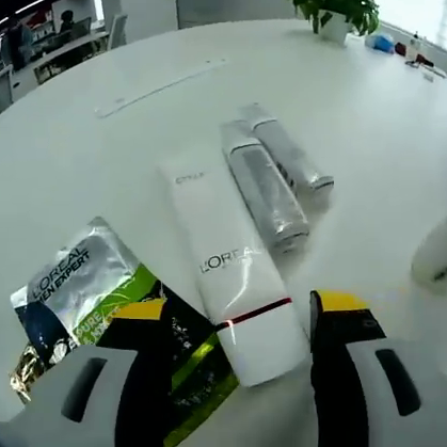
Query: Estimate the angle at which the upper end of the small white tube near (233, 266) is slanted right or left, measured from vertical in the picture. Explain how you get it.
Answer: Ends: upper (190, 153); lower (281, 375)
Result: 22 degrees left
